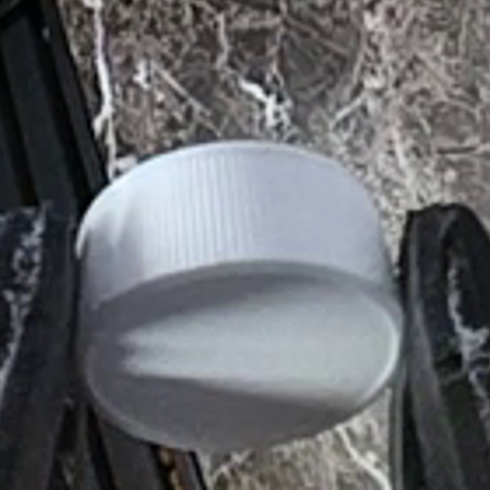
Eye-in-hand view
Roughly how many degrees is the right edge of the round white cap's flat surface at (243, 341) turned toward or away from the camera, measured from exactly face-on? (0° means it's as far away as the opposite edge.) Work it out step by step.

Normal (right, down, forward): [0.06, 0.69, -0.72]
Result: away by 5 deg

